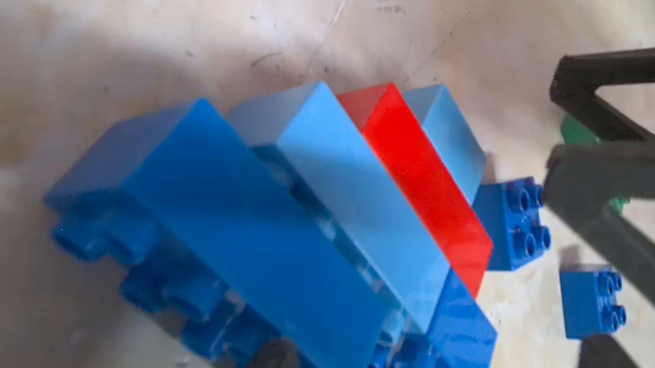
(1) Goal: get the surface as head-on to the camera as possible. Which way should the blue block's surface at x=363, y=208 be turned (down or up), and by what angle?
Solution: turn it 1° down
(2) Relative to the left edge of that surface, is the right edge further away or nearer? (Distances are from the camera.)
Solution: further away
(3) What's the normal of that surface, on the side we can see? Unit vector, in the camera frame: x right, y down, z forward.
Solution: [0.67, -0.04, -0.74]
